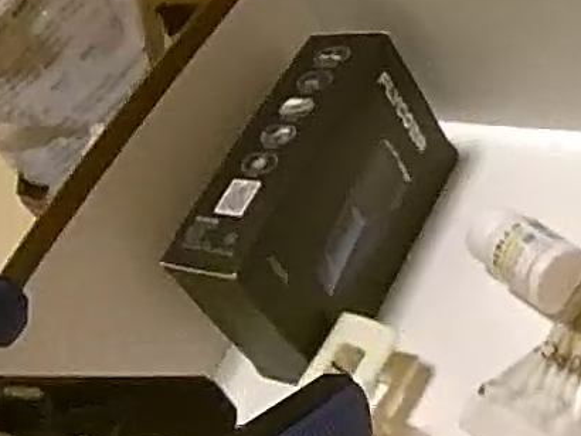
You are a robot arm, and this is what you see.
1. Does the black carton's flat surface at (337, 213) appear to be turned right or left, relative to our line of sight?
right
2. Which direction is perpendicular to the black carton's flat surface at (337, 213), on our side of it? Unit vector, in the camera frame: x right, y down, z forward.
(0.69, 0.07, -0.72)
